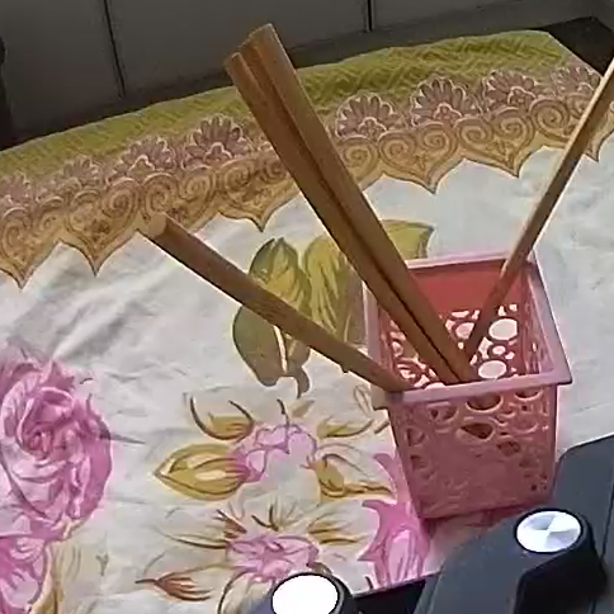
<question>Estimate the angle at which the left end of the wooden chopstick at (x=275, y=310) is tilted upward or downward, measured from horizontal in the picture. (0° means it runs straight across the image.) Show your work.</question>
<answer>Ends: left (x=152, y=222); right (x=404, y=391)
Result: up by 34°</answer>
